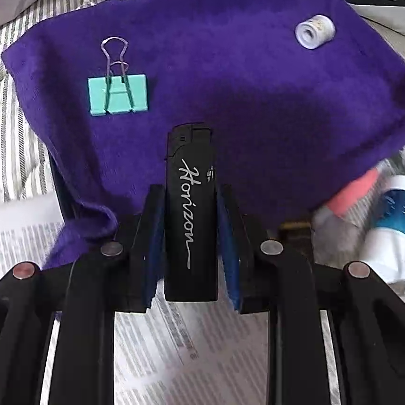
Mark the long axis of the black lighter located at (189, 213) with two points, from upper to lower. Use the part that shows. (188, 124) and (190, 301)
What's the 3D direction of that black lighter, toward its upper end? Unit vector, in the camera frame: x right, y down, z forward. [-0.03, -0.98, 0.19]
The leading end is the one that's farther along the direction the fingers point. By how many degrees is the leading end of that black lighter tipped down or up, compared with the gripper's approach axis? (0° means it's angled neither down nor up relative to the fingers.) 47 deg up.
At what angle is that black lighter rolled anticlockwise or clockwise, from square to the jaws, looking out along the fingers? 1 deg anticlockwise.
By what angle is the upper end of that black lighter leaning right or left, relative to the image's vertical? 1 deg left.
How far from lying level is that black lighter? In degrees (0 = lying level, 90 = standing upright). 5 deg.
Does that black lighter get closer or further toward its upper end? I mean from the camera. Further.
